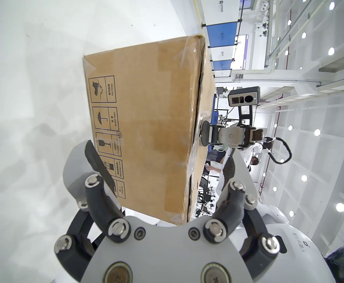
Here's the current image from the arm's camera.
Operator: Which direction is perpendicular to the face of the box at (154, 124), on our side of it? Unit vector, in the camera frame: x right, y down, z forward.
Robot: [-0.34, 0.23, -0.91]
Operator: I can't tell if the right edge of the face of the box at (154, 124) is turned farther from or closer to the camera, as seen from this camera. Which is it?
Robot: closer
